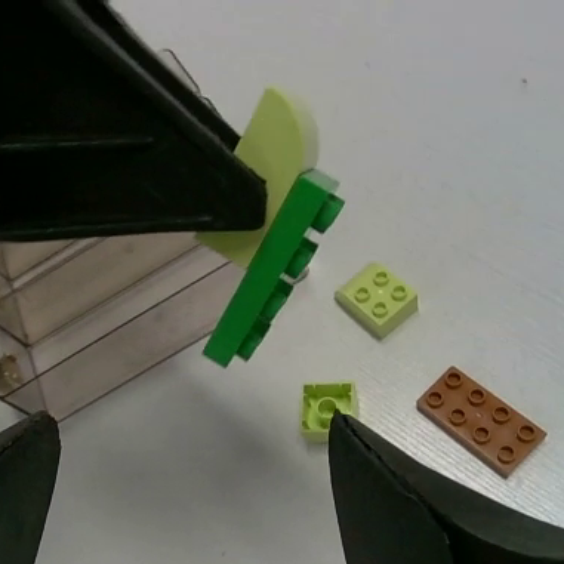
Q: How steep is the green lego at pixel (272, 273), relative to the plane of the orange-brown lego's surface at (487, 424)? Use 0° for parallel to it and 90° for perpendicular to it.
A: 35°
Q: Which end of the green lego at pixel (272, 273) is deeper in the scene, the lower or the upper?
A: lower
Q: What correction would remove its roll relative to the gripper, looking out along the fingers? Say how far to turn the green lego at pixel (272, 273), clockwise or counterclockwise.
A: turn it CCW by 25°
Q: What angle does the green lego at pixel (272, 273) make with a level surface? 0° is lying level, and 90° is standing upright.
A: 37°
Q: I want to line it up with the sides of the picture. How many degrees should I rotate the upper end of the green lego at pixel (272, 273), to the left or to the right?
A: turn it left by 28°
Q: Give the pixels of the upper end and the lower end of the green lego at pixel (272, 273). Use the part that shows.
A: (325, 174) and (222, 366)
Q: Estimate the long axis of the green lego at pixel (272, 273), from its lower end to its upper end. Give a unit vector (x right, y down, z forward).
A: x=0.45, y=-0.84, z=-0.31
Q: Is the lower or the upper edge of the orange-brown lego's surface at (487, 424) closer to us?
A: lower
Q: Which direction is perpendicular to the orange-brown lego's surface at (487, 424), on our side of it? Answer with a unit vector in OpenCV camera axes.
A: x=-0.25, y=-0.52, z=-0.82
